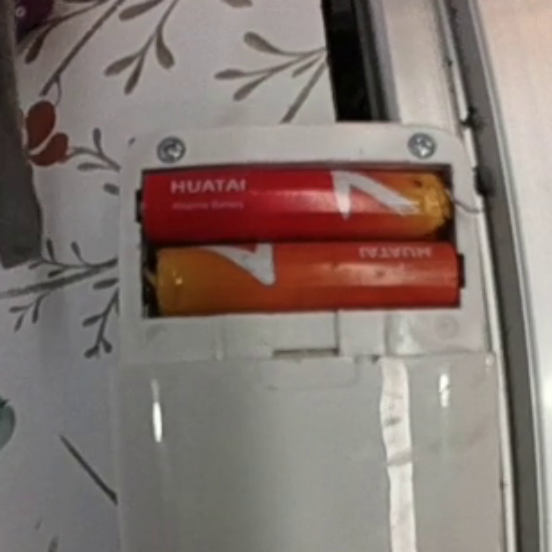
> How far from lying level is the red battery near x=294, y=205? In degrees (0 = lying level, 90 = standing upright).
7 degrees.
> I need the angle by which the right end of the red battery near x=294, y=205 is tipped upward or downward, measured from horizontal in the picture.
1 degree up.
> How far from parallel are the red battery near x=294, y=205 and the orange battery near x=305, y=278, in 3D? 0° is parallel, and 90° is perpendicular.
2 degrees.
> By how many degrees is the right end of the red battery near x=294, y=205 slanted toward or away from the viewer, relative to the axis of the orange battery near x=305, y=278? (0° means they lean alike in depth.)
1 degree away.
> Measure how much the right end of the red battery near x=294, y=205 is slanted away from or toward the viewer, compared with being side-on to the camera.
4 degrees away.
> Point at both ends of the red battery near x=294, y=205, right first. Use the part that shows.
x=450, y=206 and x=139, y=212
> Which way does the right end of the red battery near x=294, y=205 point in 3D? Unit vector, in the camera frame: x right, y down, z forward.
(1.00, -0.03, 0.03)
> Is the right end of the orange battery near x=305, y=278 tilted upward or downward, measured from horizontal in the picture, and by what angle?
3 degrees up.
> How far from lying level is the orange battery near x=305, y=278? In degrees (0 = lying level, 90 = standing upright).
6 degrees.
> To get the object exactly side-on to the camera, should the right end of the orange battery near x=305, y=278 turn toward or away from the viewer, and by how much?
Turn it 4 degrees toward the viewer.
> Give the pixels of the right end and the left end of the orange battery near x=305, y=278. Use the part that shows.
x=463, y=273 and x=147, y=288
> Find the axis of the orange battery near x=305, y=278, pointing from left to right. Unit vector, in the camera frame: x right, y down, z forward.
(1.00, -0.05, 0.02)
